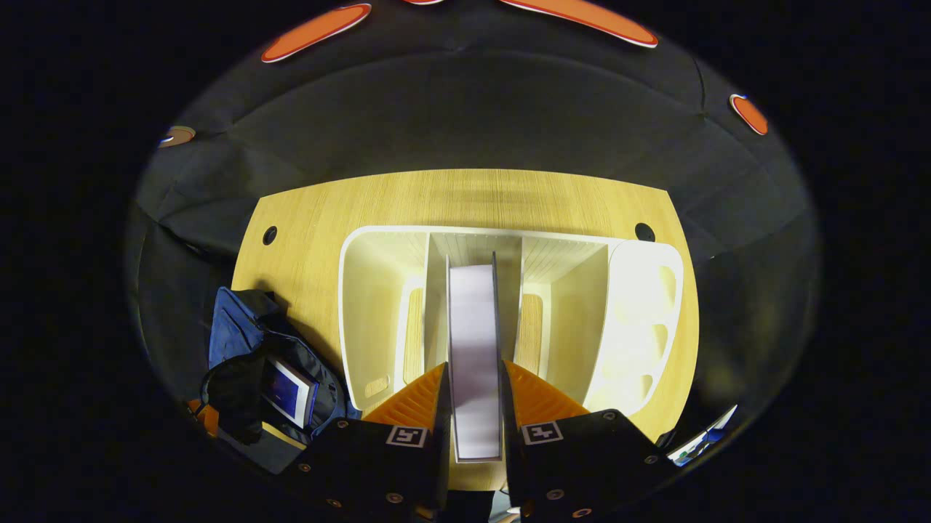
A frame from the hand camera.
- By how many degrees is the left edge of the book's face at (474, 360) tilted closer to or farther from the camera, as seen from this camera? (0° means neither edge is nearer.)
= 1° farther from the camera
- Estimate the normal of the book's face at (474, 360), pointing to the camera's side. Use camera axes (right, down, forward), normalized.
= (-0.05, -0.40, -0.92)
